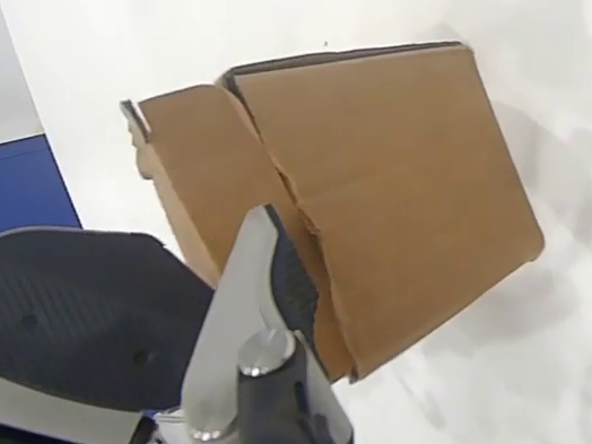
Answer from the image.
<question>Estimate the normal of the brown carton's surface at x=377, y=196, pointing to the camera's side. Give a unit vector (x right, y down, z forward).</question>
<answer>(0.38, -0.18, -0.91)</answer>
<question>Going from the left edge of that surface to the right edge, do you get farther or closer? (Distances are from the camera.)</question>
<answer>farther</answer>
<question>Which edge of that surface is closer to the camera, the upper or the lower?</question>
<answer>the lower edge</answer>
